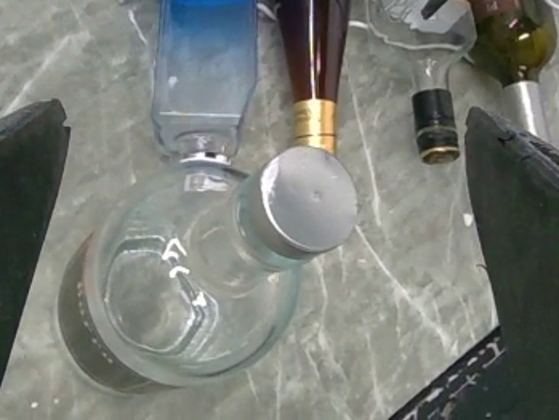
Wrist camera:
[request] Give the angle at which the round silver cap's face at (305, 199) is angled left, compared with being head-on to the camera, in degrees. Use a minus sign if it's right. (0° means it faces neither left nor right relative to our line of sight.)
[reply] -24
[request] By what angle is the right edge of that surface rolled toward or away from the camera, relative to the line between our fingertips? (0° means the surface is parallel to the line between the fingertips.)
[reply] 22° away.
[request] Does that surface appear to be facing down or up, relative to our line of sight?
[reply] Up.
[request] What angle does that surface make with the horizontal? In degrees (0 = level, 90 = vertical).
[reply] 2°.
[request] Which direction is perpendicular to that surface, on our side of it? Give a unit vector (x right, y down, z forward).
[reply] [0.37, -0.24, -0.90]
